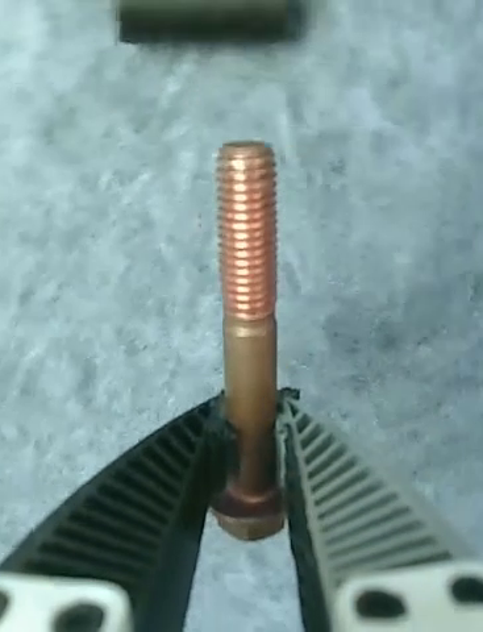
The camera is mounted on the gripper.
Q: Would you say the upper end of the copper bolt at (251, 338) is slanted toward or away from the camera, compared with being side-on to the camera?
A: Toward.
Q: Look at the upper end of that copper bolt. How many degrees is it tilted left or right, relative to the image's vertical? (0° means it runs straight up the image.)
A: 1 degree left.
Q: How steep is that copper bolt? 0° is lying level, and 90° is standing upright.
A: 4 degrees.
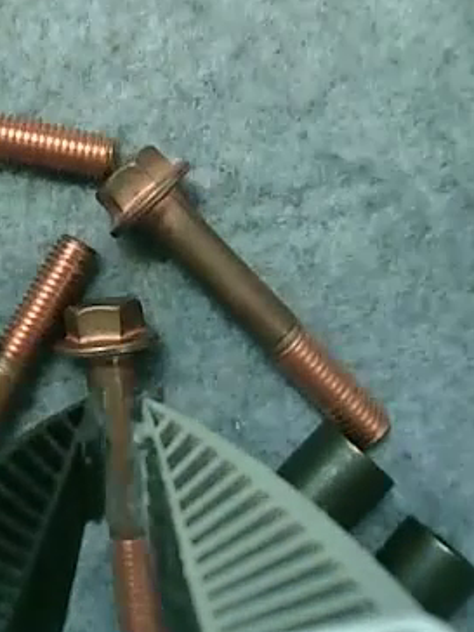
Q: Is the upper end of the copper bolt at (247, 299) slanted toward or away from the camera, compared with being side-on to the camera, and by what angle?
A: 14 degrees toward.
